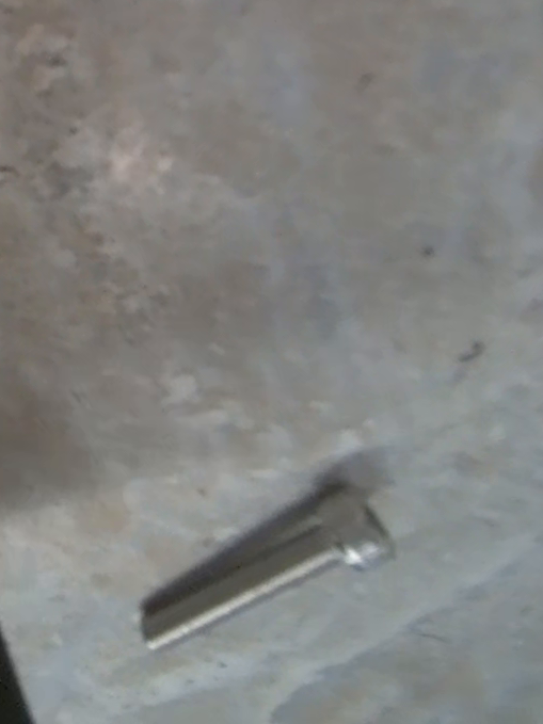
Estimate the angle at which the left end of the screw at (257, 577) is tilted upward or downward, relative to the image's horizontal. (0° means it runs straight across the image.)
downward by 27°
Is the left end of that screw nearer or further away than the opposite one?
further away
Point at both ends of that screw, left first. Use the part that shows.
(142, 635) and (376, 515)
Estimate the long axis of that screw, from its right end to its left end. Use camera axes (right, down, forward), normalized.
[-0.78, 0.56, 0.30]
